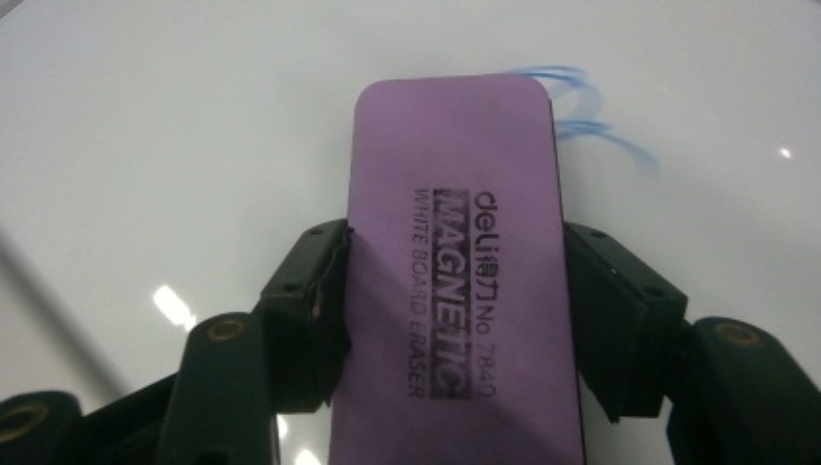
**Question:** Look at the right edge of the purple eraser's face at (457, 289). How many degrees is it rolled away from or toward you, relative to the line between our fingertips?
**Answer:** 7 deg toward me

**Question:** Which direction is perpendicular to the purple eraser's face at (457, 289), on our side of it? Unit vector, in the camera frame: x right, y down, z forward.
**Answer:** (-0.10, -0.26, -0.96)

